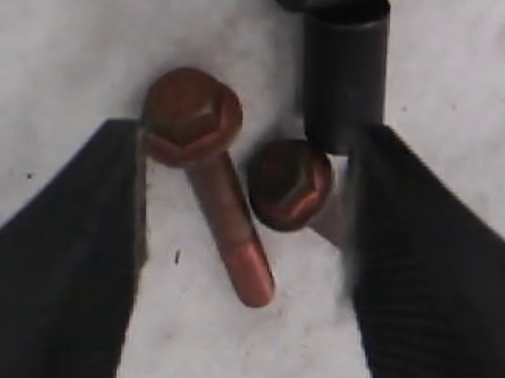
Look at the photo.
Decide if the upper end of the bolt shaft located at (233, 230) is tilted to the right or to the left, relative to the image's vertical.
To the left.
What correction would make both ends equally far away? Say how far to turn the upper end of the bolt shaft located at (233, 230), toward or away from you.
Turn it away from me by 54°.
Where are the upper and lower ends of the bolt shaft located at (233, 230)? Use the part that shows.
(208, 158) and (260, 307)
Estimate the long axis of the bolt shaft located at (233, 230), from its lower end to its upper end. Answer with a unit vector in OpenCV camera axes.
(-0.20, -0.60, -0.78)
